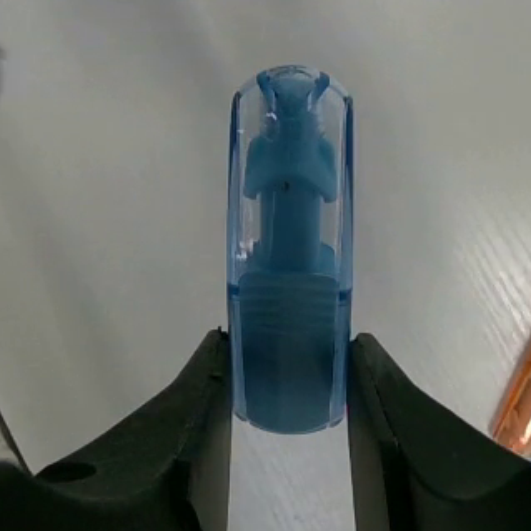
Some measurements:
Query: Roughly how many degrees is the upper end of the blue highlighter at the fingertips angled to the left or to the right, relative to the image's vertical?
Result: 0°
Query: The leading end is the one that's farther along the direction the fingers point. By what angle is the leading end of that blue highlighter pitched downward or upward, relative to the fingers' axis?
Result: Up by 72°
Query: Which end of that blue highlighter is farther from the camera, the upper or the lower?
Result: Lower
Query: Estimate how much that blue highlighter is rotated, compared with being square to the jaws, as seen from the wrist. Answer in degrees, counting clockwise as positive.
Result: 1
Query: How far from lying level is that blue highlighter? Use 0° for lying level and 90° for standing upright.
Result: 27°
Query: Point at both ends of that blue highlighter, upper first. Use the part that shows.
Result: <290, 67> and <289, 433>
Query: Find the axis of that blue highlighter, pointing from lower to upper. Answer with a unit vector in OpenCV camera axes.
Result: [-0.02, -0.85, -0.53]
